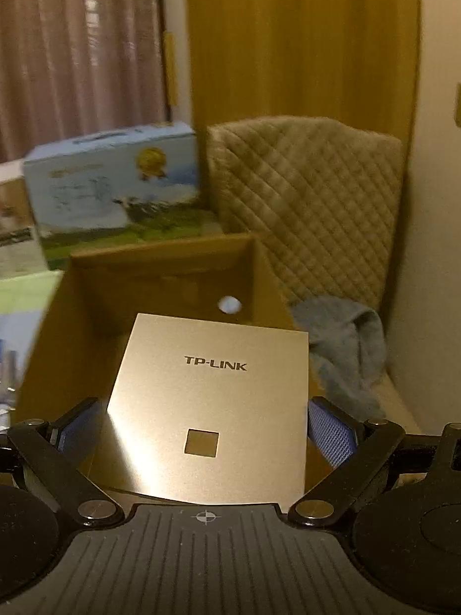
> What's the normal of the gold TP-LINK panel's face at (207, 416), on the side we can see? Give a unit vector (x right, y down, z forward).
(0.04, -0.61, -0.79)
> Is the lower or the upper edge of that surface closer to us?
lower
